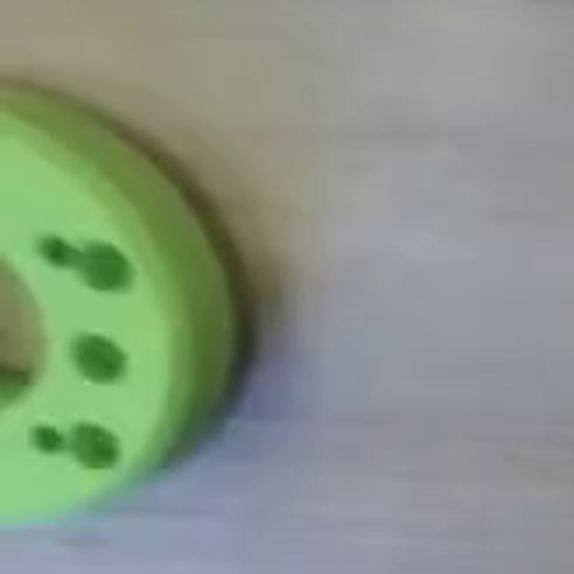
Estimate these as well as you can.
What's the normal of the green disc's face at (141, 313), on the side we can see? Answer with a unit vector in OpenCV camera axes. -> x=-0.52, y=0.22, z=-0.83
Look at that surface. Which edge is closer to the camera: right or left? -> Right
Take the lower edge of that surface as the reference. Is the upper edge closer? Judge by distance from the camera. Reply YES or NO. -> YES
